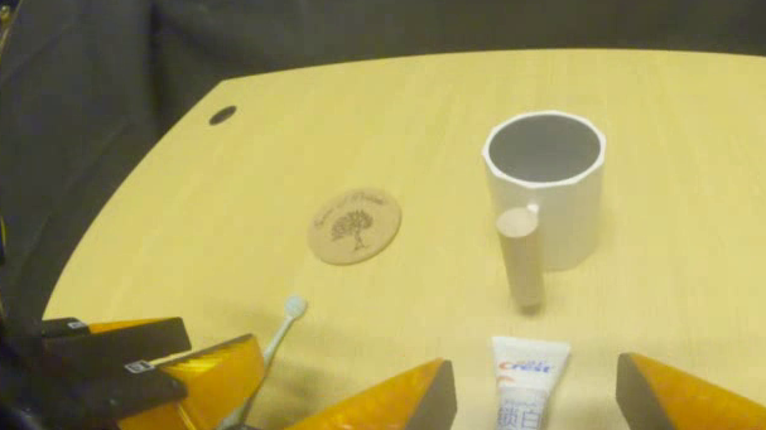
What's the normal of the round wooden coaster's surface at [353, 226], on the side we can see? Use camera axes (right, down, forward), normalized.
(-0.32, -0.62, -0.72)

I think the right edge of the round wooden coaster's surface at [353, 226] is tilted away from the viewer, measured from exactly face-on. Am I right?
No.

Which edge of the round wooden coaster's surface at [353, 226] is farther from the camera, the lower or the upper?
Upper.

